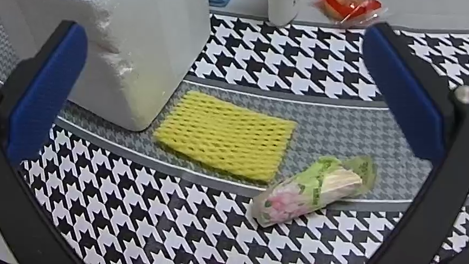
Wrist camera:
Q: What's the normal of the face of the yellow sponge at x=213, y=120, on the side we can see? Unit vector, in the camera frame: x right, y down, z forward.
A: (-0.01, -0.58, -0.82)
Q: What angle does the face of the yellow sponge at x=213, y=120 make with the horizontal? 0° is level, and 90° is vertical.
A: 4°
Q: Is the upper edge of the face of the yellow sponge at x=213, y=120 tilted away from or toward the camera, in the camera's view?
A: Away
